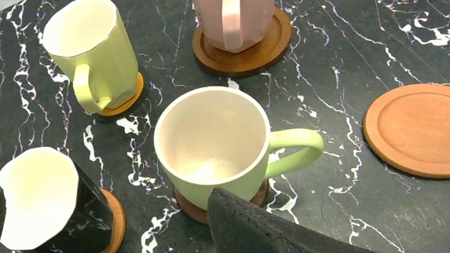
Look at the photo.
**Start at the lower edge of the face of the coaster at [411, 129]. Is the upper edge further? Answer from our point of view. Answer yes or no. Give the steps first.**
Normal (right, down, forward): (-0.06, -0.51, -0.86)
Result: Yes.

